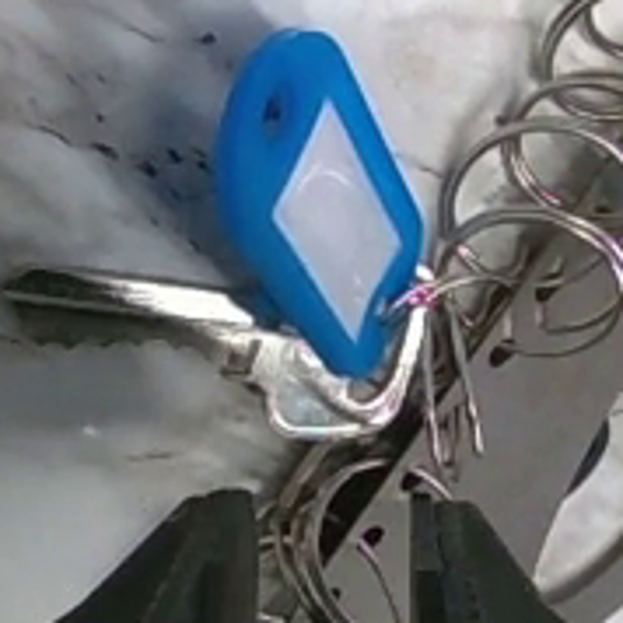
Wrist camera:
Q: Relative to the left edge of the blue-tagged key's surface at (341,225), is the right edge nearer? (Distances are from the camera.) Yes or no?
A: No.
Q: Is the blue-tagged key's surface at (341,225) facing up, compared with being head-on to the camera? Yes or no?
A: No.
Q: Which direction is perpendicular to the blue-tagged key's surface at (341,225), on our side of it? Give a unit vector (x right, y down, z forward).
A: [0.79, 0.29, -0.54]
